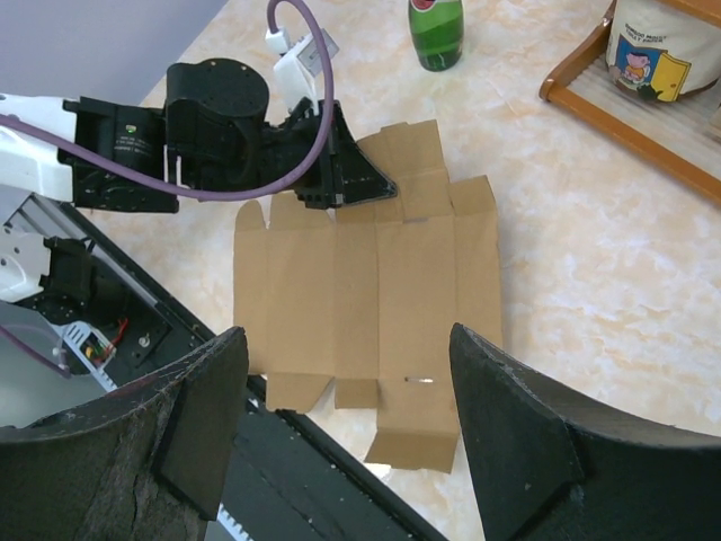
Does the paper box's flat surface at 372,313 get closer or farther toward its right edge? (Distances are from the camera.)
Closer
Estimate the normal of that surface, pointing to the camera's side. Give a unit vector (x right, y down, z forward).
x=-0.29, y=-0.12, z=-0.95
